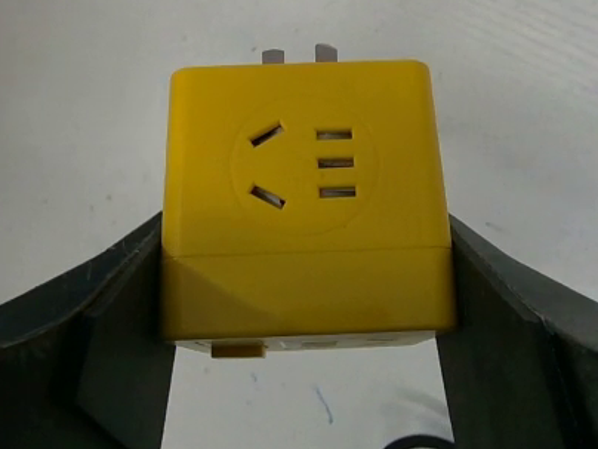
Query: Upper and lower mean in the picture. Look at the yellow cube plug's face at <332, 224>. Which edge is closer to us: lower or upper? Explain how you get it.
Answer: Normal (right, down, forward): (-0.02, -0.21, -0.98)
Result: The lower edge
